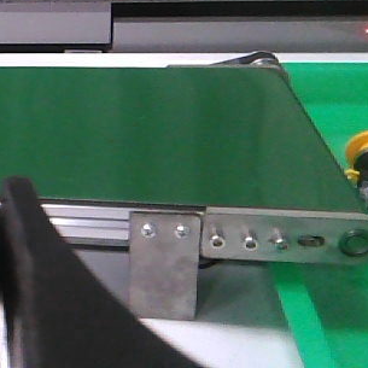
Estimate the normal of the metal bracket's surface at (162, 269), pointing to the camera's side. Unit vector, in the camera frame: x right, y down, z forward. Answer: (0.12, 0.61, -0.78)
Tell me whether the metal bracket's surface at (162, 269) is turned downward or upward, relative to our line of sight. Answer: Downward
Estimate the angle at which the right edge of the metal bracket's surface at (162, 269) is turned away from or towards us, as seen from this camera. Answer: Away from us by 6 degrees
